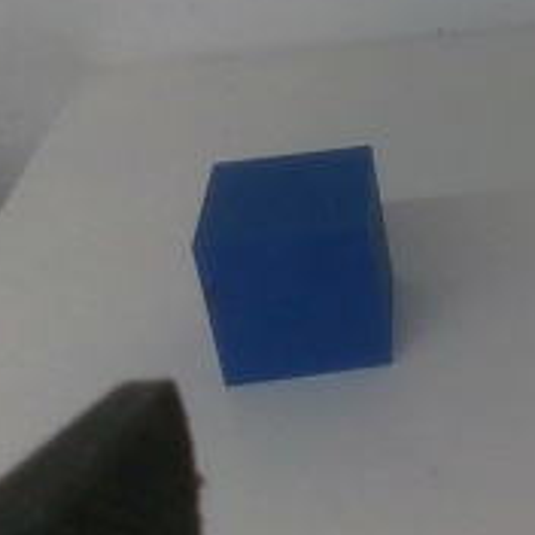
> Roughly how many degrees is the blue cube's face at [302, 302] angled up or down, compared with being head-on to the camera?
36° down
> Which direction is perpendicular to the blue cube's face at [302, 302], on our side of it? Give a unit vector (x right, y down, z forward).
x=-0.05, y=0.56, z=-0.82
